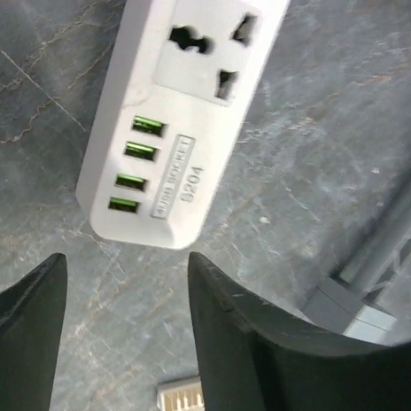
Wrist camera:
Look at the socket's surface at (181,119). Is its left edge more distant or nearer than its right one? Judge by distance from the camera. nearer
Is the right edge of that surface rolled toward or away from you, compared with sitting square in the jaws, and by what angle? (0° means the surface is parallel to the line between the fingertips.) 16 degrees away from me
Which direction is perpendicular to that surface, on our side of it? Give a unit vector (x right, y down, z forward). (0.44, 0.37, -0.82)
